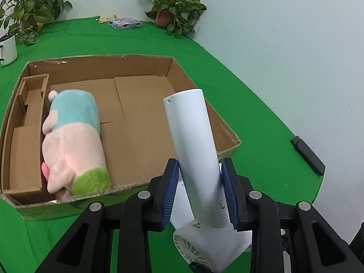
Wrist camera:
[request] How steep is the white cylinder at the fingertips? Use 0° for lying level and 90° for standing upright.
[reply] 41°
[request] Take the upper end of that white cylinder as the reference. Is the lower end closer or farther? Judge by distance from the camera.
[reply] farther
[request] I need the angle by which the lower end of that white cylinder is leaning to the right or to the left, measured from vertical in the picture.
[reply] to the right by 14°
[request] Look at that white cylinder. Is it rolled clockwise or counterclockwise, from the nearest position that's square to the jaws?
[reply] counterclockwise
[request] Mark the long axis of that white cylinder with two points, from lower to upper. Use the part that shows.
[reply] 215,229 and 180,91
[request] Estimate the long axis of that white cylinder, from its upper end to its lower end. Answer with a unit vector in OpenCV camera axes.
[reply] x=0.24, y=0.95, z=0.18
